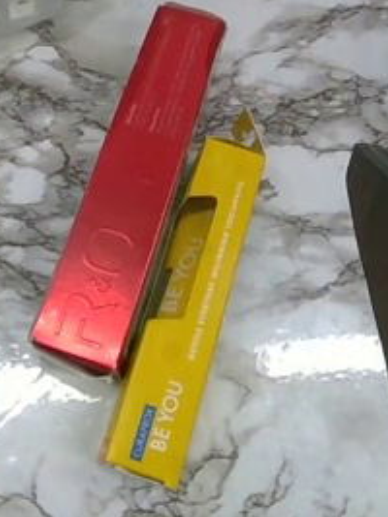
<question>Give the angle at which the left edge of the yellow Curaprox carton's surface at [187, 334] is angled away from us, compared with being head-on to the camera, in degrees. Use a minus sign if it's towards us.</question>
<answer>-6</answer>
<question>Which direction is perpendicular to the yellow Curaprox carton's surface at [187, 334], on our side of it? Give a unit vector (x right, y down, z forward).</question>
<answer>[0.12, -0.22, -0.97]</answer>
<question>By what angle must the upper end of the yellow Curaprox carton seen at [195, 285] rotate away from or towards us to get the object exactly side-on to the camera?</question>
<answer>Turn it towards us by 14°.</answer>
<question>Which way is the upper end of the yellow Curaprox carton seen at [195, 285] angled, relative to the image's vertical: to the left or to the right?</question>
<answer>Right.</answer>
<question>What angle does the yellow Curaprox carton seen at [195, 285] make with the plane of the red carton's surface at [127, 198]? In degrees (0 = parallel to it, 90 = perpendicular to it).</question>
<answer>1°.</answer>
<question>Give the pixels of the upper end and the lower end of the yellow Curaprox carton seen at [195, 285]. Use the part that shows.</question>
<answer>[245, 112] and [139, 477]</answer>
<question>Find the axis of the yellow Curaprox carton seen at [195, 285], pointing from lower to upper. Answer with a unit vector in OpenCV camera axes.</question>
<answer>[0.28, -0.92, 0.26]</answer>
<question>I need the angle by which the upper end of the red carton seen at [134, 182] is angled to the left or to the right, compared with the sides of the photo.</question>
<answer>Right by 18°.</answer>
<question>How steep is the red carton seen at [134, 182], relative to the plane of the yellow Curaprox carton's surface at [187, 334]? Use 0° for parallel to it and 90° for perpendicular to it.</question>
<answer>0°.</answer>
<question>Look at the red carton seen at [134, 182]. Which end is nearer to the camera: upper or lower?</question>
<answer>Lower.</answer>
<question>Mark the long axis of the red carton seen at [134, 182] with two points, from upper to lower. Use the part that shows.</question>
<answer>[190, 8] and [75, 368]</answer>
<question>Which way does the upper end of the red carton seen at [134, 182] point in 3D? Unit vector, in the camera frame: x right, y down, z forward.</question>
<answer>[0.26, -0.93, 0.24]</answer>
